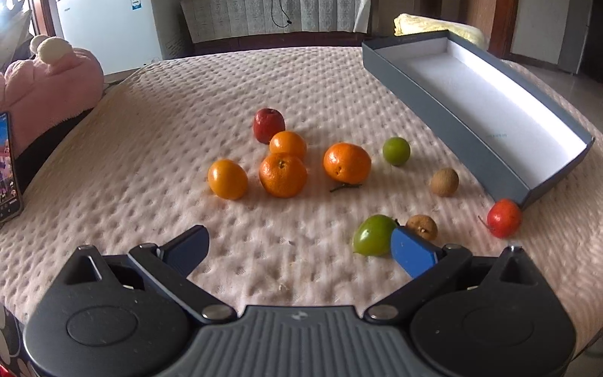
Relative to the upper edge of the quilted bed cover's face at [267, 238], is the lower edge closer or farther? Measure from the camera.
closer

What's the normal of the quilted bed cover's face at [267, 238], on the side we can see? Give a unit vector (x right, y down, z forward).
[-0.03, -0.71, -0.71]

